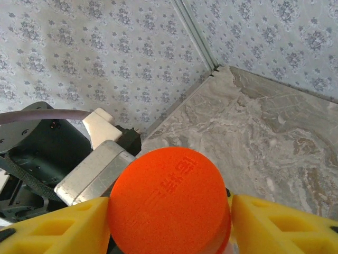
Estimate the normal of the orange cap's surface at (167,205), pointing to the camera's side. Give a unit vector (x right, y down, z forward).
x=-0.11, y=-0.57, z=-0.82
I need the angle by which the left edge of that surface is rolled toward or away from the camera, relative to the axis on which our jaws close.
Away by 5 degrees.
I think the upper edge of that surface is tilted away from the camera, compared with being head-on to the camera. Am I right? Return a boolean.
True
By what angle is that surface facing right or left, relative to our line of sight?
Left by 7 degrees.
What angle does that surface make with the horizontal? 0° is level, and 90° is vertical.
26 degrees.
